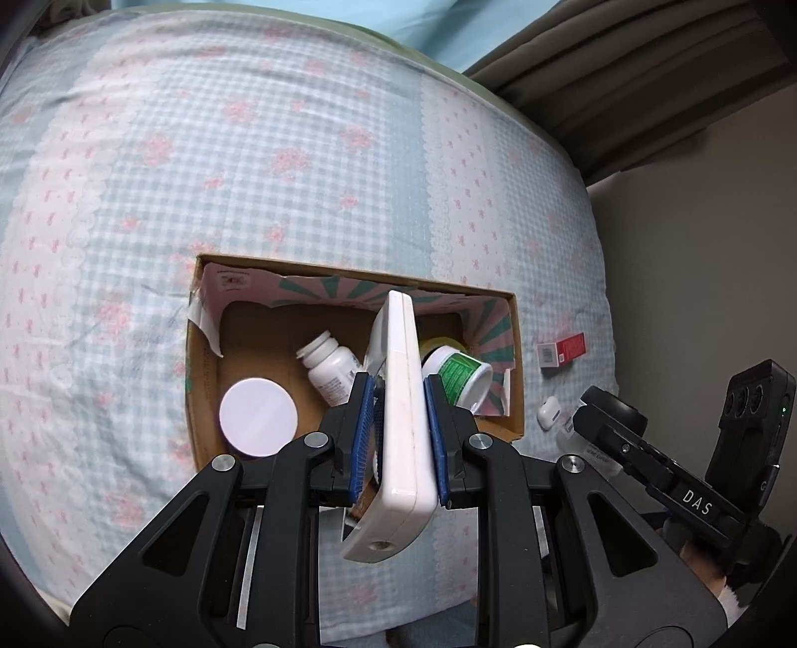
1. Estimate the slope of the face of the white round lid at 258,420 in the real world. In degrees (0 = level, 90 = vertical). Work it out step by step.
Normal (right, down, forward): x=0.50, y=-0.15, z=-0.85
Up: x=0.46, y=-0.13, z=-0.88
Result: 3°
